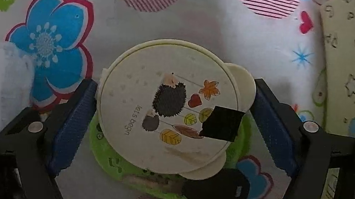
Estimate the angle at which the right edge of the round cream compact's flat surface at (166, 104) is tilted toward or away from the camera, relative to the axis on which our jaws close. 3 degrees toward.
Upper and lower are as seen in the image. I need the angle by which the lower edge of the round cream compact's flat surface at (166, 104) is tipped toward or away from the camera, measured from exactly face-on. 13 degrees away.
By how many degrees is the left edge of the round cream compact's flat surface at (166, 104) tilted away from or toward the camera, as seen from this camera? 5 degrees away.
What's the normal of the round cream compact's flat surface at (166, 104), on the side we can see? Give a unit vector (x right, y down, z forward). [-0.04, 0.20, -0.98]
